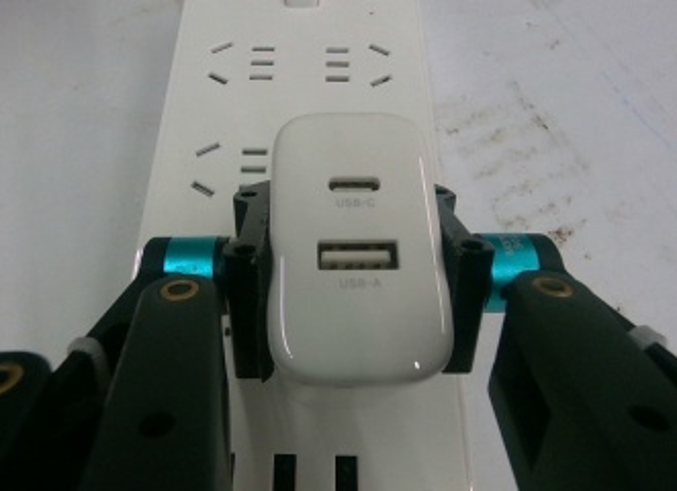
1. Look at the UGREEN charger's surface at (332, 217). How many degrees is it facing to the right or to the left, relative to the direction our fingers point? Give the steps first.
Normal (right, down, forward): x=0.03, y=-0.41, z=-0.91
Fingers: x=-0.08, y=-0.31, z=0.95
Result: left by 4°
